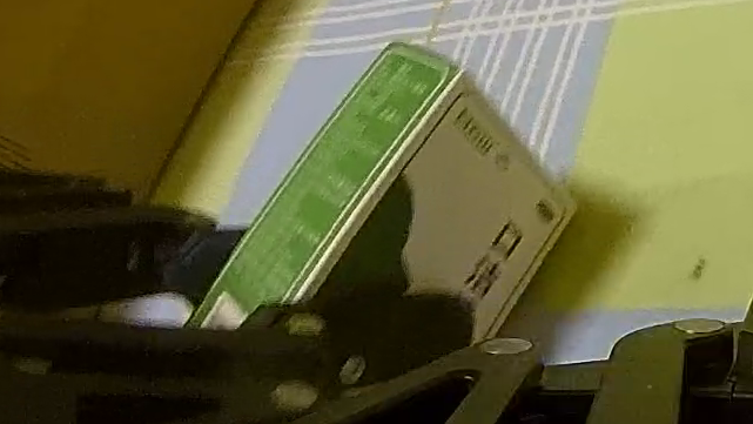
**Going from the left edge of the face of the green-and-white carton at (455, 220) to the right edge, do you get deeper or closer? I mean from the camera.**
deeper

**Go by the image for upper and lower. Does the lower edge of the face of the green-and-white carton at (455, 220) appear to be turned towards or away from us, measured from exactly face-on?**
away from us

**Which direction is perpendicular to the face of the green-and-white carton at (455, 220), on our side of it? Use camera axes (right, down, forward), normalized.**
x=0.51, y=0.29, z=-0.81

